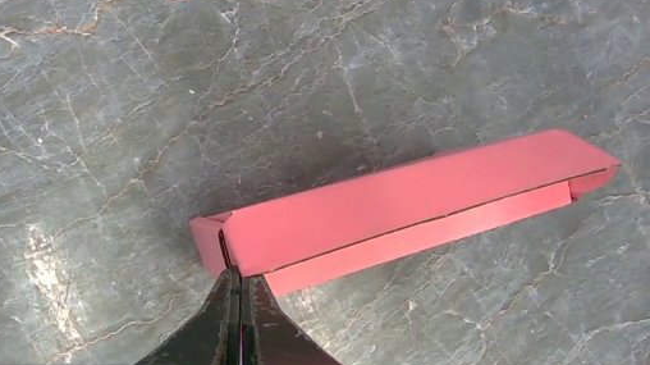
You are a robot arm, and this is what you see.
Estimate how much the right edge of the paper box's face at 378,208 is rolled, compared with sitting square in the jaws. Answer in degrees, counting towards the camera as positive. 1
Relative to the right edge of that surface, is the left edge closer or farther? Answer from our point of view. closer
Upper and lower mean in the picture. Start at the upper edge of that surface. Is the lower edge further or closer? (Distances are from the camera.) closer
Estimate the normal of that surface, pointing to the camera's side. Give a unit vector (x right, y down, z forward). x=0.10, y=-0.63, z=-0.77
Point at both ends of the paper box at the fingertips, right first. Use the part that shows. 615,150 and 201,265
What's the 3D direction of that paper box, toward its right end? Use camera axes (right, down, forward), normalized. x=0.92, y=-0.23, z=0.32
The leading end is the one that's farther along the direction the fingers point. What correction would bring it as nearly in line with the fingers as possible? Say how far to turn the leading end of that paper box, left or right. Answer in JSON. {"turn": "left", "degrees": 73}
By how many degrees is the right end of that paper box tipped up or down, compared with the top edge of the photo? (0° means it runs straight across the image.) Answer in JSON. {"direction": "up", "degrees": 16}
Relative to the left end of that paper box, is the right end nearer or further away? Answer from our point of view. further away
